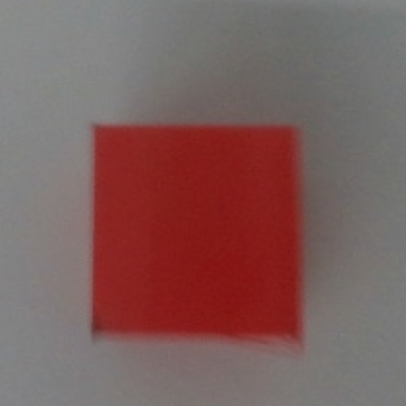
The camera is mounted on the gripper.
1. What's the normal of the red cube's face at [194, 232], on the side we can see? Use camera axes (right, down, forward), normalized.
(0.04, -0.12, -0.99)
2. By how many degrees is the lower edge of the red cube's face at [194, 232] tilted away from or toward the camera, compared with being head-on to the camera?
5 degrees toward the camera
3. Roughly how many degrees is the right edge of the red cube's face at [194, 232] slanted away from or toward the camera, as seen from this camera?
2 degrees away from the camera
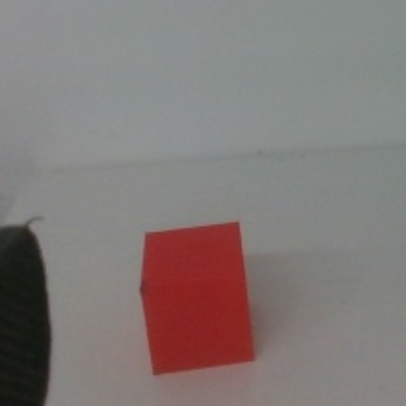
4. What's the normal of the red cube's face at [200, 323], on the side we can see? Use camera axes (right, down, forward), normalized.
(0.04, 0.49, -0.87)
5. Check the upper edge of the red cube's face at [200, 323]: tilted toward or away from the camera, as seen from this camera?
Toward the camera
